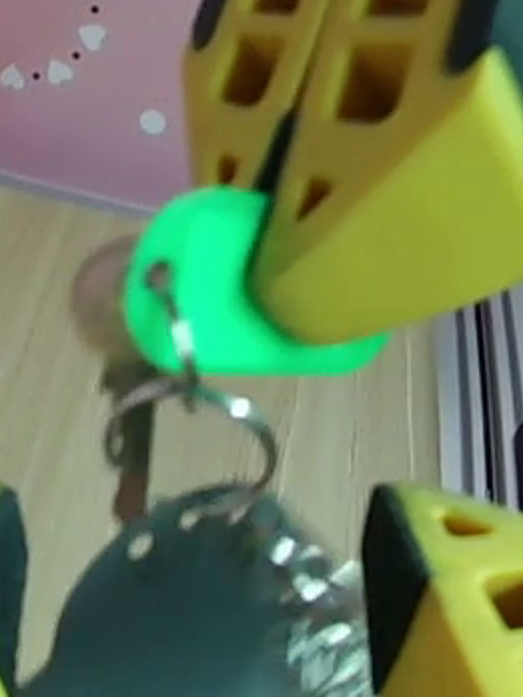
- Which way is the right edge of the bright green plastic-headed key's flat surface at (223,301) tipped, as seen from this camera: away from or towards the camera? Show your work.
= Normal (right, down, forward): [0.64, 0.30, -0.70]
Result: away
